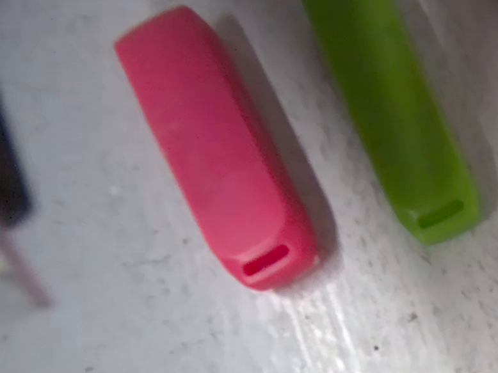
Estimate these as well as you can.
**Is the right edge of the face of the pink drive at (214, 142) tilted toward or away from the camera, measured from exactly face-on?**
toward the camera

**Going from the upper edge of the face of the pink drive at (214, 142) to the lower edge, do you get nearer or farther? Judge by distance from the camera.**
nearer

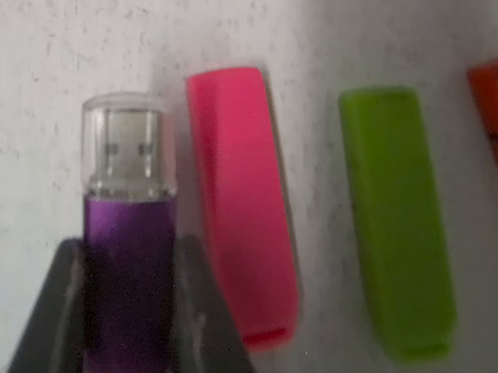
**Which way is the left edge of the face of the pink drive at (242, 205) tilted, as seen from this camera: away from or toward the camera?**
toward the camera

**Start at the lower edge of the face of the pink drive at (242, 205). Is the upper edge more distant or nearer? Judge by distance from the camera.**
nearer

